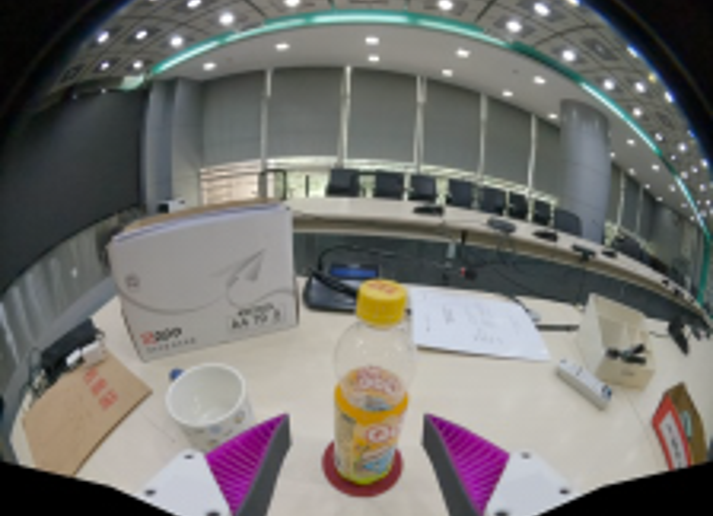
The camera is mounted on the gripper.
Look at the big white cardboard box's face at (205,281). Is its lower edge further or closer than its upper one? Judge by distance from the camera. further
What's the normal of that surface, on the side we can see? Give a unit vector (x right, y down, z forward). (0.47, 0.33, -0.82)
